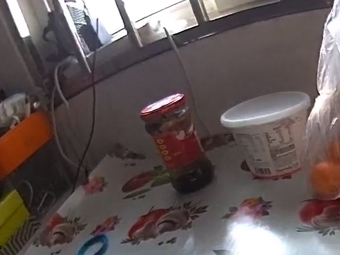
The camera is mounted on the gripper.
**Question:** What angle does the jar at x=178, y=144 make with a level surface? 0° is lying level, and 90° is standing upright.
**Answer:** 88 degrees

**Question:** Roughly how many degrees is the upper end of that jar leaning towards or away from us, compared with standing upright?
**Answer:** 0 degrees

